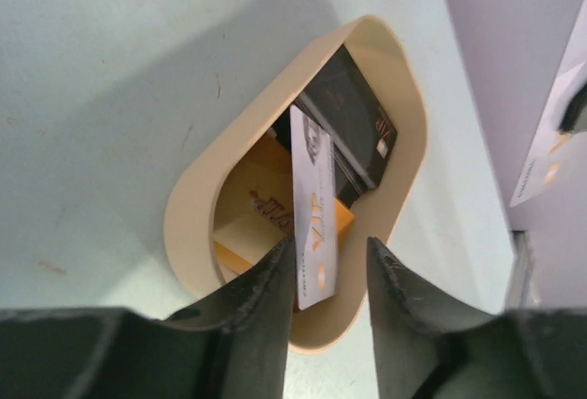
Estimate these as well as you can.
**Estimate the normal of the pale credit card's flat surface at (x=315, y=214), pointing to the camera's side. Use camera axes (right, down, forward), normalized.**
[0.90, -0.08, -0.42]

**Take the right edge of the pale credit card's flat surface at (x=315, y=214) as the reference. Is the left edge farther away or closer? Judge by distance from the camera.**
Closer.

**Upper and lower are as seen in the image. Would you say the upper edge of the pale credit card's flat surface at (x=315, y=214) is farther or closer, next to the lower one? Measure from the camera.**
Farther.

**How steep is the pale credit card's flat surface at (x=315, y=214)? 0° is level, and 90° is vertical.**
21 degrees.

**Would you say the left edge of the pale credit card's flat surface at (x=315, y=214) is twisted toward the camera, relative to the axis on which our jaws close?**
Yes.

